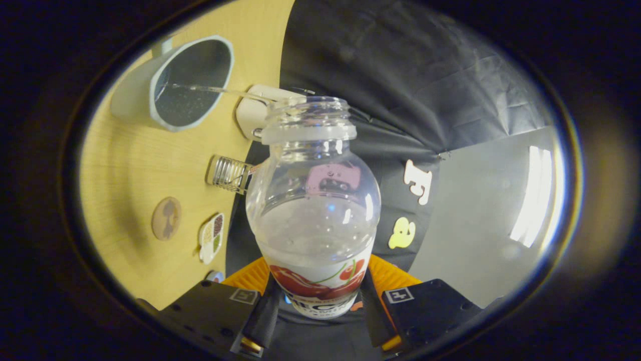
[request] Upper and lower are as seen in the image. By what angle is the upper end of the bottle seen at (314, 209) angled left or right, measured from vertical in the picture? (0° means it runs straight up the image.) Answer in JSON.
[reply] {"direction": "left", "degrees": 7}
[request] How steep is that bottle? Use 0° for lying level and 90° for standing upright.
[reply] 18°.
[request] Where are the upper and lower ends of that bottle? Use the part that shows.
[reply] (304, 97) and (329, 318)
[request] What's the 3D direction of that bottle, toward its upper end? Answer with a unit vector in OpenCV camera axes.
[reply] x=-0.08, y=-1.00, z=-0.04
